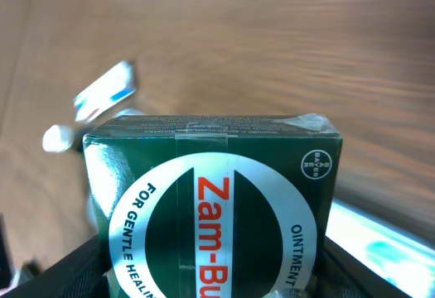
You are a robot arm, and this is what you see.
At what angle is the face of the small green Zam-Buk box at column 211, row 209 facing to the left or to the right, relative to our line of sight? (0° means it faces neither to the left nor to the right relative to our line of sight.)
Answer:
1 degree left.
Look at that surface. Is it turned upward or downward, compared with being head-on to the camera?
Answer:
Down.
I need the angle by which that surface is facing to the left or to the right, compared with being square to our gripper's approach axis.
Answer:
0 degrees.
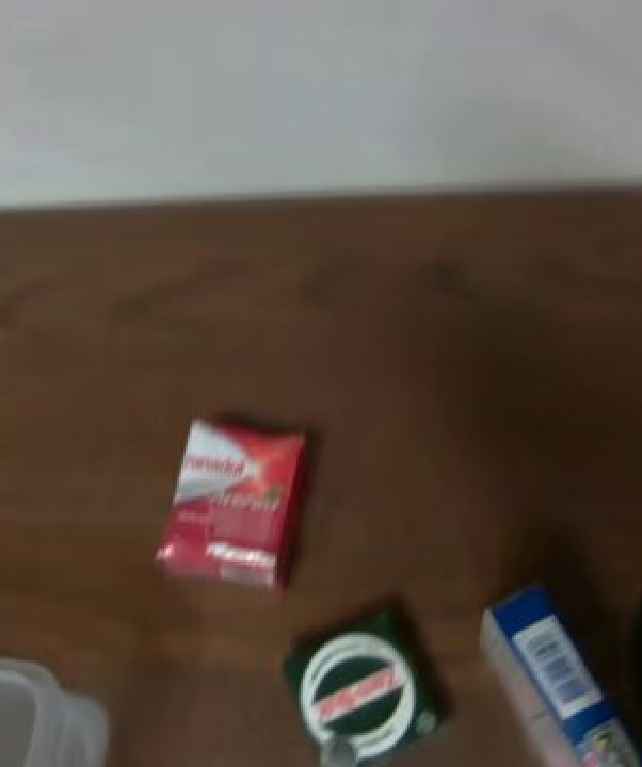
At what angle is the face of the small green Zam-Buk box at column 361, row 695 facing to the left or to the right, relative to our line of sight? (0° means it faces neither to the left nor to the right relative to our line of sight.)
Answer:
2 degrees left.
